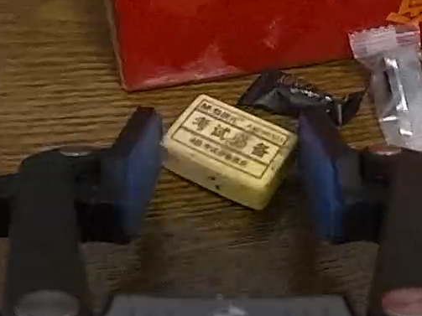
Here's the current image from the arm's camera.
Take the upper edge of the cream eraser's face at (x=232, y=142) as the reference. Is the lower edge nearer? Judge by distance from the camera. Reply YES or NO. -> YES
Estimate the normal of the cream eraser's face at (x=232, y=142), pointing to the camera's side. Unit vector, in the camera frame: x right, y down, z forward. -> [-0.05, -0.56, -0.83]
